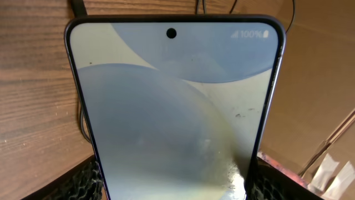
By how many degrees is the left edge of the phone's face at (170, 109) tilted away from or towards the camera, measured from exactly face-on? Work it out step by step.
Normal (right, down, forward): (-0.06, 0.43, -0.90)
Result: 6° away
